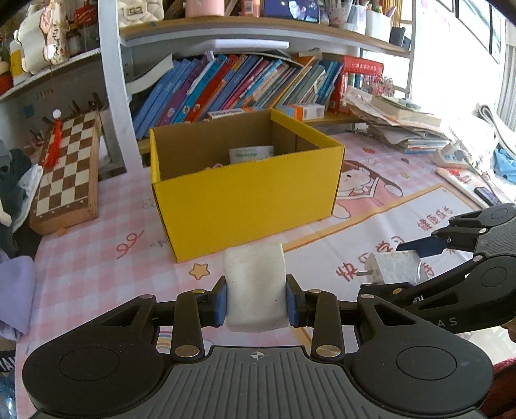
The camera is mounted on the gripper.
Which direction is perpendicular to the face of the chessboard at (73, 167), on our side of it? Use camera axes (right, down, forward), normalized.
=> x=0.17, y=-0.48, z=-0.86
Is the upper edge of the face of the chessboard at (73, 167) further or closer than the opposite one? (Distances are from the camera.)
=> further
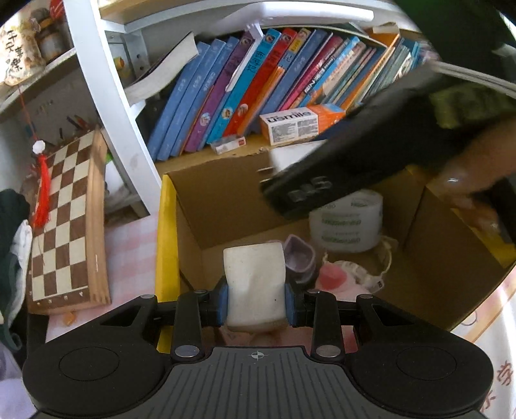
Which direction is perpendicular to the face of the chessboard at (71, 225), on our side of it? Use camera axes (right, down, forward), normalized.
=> x=-0.03, y=-0.40, z=-0.92
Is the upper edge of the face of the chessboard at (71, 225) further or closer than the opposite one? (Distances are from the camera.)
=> further
